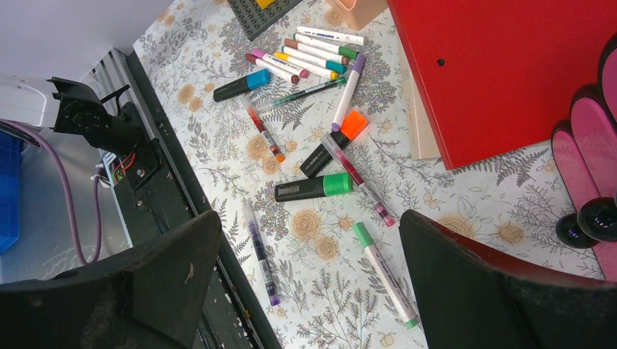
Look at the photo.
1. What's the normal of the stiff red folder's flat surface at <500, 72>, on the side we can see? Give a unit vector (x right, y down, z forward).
x=-0.20, y=0.00, z=-0.98
